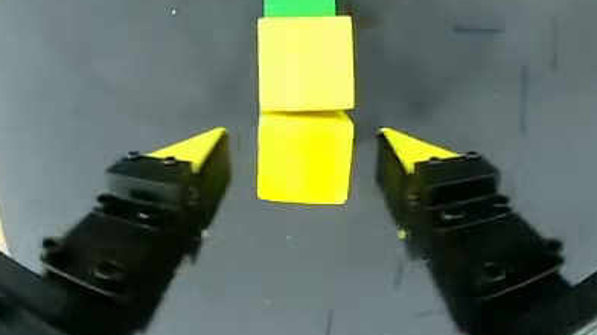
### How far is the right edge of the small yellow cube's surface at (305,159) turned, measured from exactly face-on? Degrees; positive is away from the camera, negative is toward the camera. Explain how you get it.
Normal (right, down, forward): x=-0.04, y=0.36, z=-0.93
Result: -1

